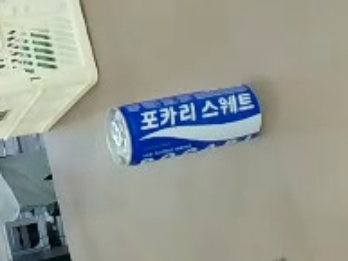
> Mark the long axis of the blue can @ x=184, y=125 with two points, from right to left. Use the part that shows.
x=261, y=109 and x=108, y=141
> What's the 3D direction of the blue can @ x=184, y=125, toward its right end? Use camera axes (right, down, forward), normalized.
[0.93, -0.20, 0.30]
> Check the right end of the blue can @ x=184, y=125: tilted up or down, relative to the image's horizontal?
Up.
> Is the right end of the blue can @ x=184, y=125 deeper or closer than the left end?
Deeper.
